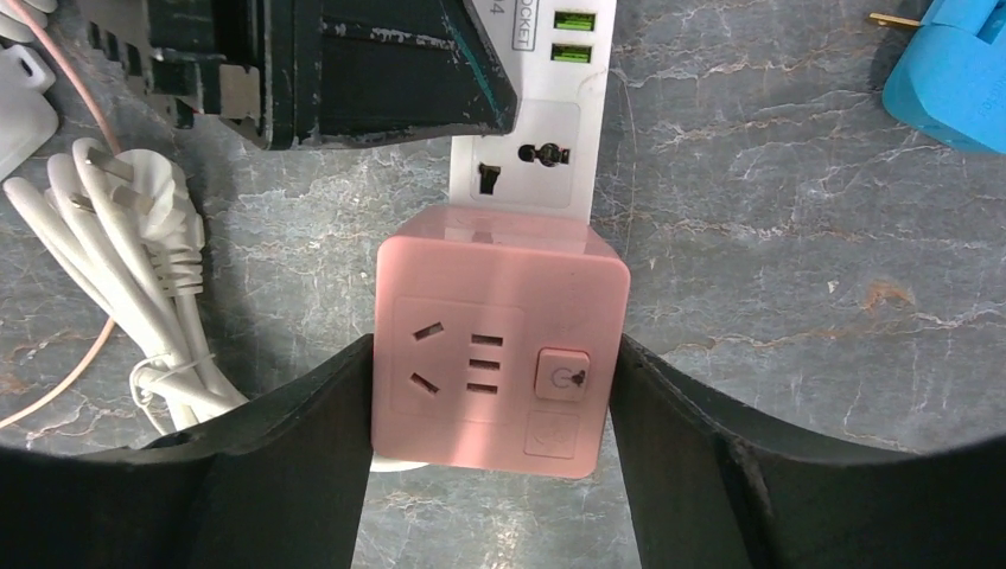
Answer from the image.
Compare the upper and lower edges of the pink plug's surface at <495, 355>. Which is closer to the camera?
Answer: the upper edge
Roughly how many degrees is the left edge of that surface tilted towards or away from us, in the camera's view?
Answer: away from us by 3°
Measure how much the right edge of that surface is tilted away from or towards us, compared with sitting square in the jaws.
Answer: towards us by 2°
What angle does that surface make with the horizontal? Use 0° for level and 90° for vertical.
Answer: 1°
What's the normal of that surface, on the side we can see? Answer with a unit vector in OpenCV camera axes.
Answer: (-0.04, 0.25, -0.97)
